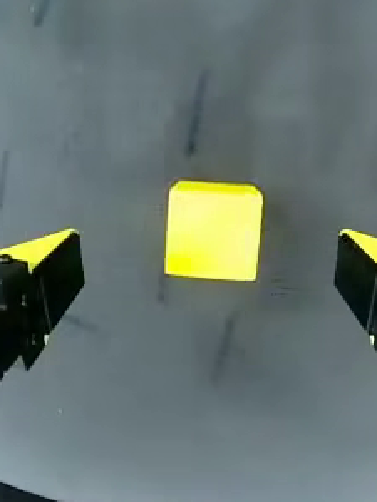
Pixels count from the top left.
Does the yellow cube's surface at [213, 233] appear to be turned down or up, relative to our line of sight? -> down
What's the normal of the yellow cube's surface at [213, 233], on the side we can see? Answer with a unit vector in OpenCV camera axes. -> x=-0.11, y=0.27, z=-0.96
